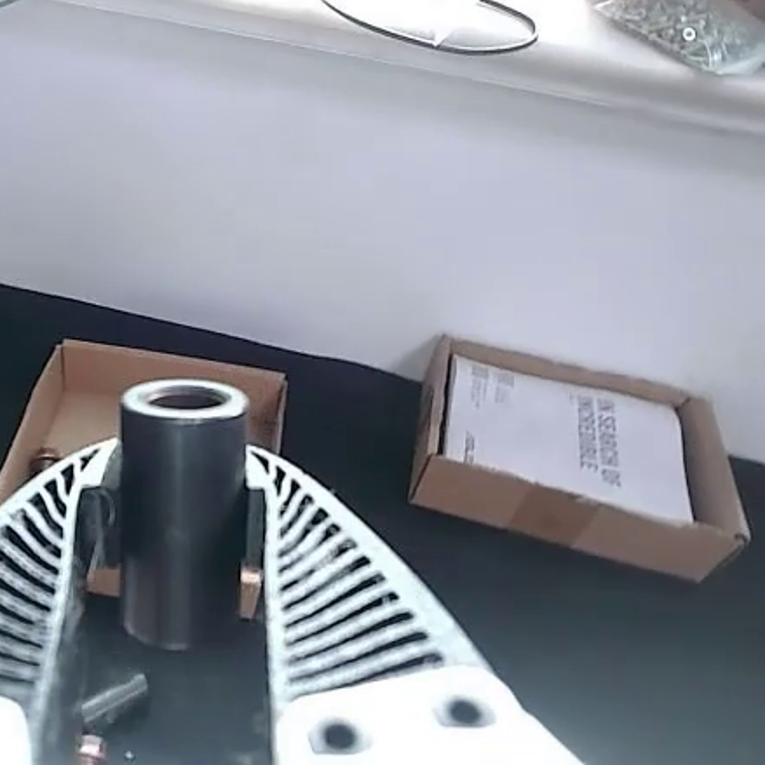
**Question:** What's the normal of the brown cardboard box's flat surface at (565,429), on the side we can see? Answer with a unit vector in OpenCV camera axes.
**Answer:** [0.21, -0.69, -0.69]

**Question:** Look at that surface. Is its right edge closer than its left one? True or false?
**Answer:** False.

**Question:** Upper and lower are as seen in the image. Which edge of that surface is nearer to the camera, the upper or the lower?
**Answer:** Lower.

